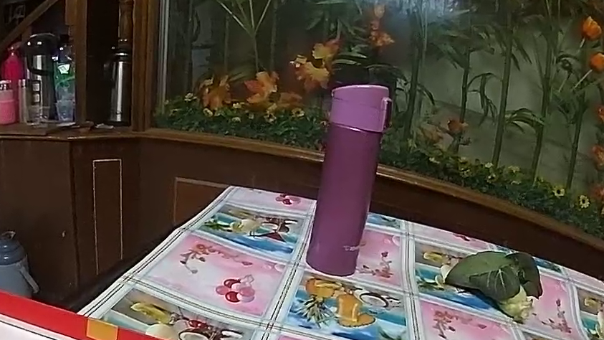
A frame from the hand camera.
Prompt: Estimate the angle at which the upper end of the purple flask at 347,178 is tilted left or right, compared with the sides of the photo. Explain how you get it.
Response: Ends: upper 359,80; lower 330,275
Result: Right by 9 degrees

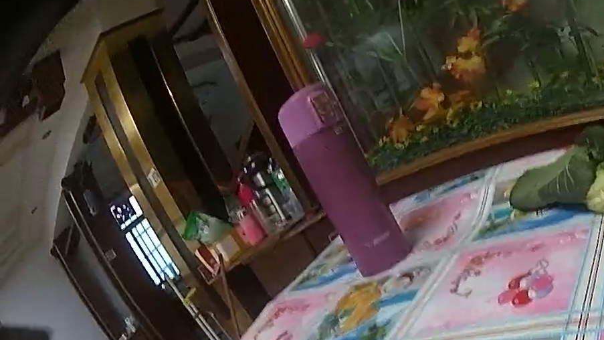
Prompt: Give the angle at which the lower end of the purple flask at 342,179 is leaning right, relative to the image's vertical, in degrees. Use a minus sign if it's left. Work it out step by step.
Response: Ends: lower 388,269; upper 298,90
Result: 27

